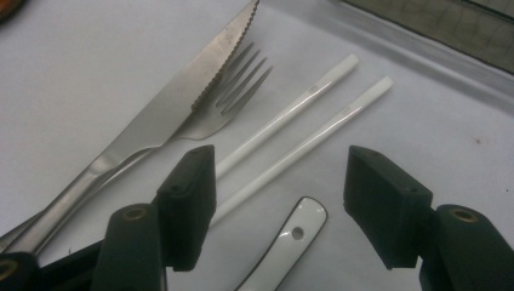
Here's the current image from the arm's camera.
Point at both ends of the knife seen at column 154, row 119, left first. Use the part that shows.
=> column 16, row 257 and column 265, row 10
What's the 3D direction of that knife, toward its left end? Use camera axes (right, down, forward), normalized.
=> [-0.69, 0.72, -0.06]
